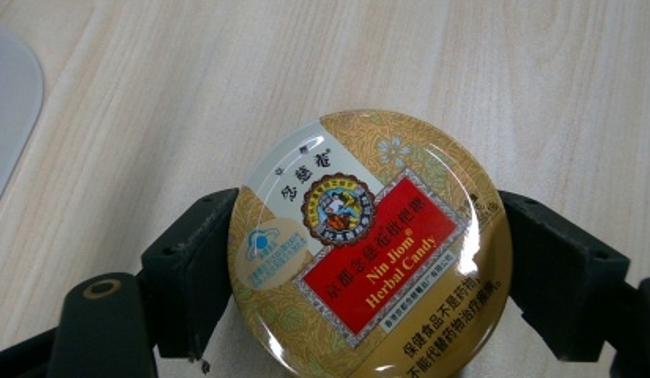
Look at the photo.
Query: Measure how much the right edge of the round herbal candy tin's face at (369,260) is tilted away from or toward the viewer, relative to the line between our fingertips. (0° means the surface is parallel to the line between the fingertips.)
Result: away by 1 degree
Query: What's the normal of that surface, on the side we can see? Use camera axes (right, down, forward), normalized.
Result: (-0.02, -0.20, -0.98)
